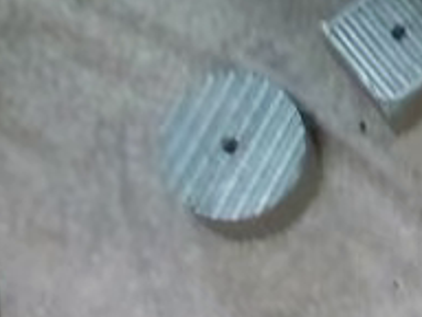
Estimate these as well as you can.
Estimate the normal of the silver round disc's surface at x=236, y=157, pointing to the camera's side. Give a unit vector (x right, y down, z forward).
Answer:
(-0.26, -0.27, -0.93)
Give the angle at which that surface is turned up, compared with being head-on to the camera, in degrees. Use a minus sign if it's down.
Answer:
16
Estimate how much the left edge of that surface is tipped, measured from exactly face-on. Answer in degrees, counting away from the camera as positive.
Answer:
15
